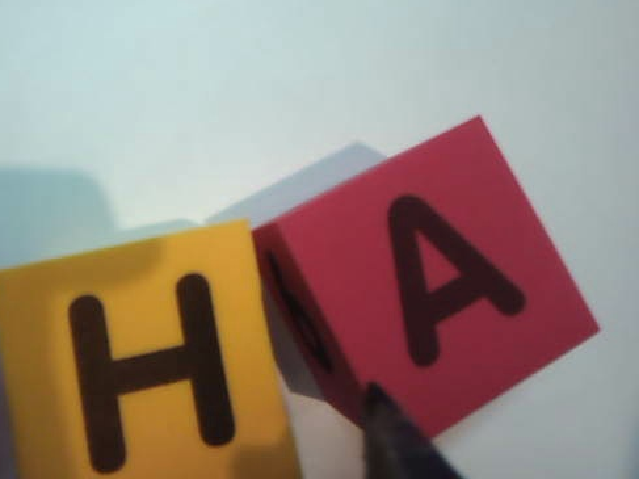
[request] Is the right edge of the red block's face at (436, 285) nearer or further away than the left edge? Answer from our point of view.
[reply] Further away
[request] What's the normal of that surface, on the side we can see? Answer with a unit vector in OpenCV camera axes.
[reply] (0.27, -0.06, -0.96)
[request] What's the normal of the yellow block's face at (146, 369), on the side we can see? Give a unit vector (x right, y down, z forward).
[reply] (0.27, -0.08, -0.96)
